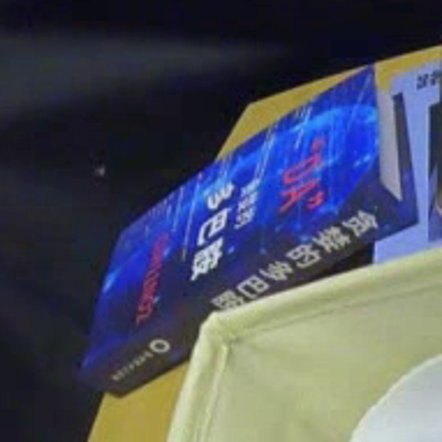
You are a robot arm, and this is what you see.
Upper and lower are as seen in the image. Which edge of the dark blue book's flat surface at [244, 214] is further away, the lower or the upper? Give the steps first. Normal (right, down, forward): [-0.74, -0.54, -0.40]
Result: upper
